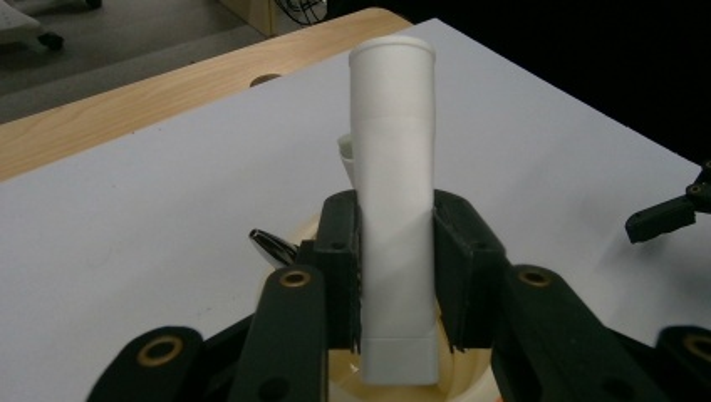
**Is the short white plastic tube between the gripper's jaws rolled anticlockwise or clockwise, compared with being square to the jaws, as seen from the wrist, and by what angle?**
Anticlockwise by 3 deg

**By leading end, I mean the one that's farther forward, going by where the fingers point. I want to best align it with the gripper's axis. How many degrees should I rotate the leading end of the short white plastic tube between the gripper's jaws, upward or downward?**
Turn it downward by 65 deg

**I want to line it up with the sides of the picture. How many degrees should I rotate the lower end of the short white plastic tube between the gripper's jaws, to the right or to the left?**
Turn it to the left by 3 deg

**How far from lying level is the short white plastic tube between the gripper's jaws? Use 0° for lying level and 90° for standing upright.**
32 deg

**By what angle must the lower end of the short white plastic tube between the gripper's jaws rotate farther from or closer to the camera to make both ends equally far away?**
Turn it farther from the camera by 6 deg

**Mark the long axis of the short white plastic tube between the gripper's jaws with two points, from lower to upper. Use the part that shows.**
(x=403, y=384) and (x=387, y=36)

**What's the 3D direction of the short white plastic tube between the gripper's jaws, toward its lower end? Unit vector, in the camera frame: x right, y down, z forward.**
x=0.03, y=0.99, z=-0.11

